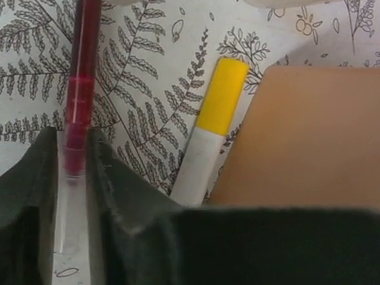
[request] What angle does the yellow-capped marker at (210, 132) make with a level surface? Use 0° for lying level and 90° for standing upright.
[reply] 0 deg.
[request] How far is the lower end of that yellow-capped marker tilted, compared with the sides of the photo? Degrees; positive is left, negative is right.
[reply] 20
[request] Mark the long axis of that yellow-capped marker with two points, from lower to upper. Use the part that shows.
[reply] (183, 205) and (237, 59)
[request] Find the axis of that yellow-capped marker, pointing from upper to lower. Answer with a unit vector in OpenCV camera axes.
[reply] x=-0.35, y=0.94, z=0.02
